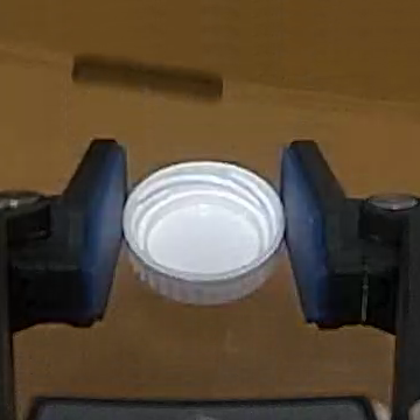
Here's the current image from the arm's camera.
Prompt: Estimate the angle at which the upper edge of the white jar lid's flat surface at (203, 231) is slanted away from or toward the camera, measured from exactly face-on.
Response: away by 36 degrees

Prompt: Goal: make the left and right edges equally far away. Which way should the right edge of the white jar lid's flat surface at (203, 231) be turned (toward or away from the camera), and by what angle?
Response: turn it toward the camera by 1 degree

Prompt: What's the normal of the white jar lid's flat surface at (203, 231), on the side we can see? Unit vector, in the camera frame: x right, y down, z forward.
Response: x=0.02, y=-0.61, z=-0.79

